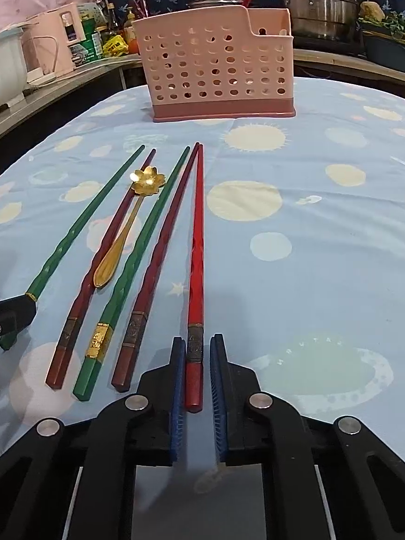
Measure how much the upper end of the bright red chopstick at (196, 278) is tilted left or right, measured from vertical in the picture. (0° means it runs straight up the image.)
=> 2° right
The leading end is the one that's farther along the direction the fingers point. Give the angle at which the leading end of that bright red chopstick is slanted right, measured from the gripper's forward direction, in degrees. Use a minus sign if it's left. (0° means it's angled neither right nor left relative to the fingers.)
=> 1
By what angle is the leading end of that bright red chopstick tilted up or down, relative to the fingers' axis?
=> 34° up
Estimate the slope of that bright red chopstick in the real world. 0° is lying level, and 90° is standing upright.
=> 1°
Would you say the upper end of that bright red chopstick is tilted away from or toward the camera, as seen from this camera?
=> Away
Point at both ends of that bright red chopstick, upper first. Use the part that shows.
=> (201, 143) and (192, 413)
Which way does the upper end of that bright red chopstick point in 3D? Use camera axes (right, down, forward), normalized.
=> x=0.01, y=-0.74, z=0.67
